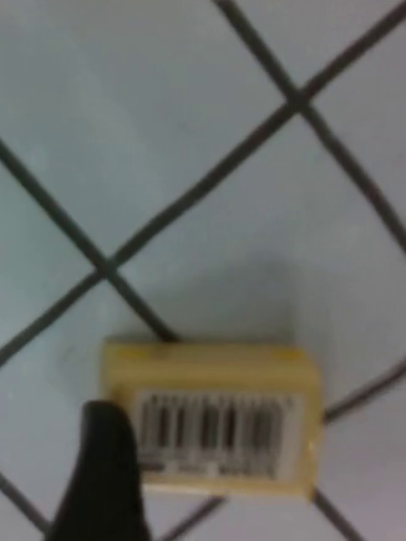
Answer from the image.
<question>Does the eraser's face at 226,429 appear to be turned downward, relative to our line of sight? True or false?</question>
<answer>true</answer>
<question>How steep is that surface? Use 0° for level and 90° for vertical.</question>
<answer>7 degrees</answer>
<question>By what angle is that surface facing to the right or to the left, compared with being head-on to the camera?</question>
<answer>17 degrees to the right</answer>
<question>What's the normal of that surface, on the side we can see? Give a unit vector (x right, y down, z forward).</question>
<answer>[0.26, 0.19, -0.95]</answer>
